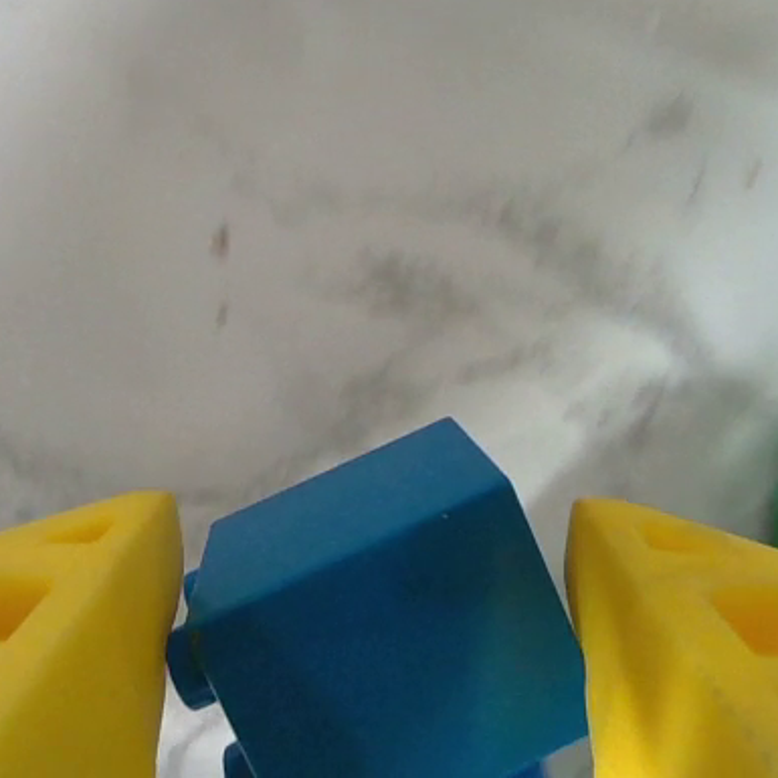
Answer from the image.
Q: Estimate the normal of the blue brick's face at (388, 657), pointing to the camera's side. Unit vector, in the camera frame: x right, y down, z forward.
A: (0.15, 0.17, -0.97)
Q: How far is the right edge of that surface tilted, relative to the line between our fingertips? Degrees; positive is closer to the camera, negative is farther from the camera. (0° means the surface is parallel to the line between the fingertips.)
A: -8
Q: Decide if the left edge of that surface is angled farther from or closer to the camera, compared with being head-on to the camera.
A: closer to the camera
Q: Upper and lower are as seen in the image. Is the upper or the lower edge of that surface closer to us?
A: the upper edge
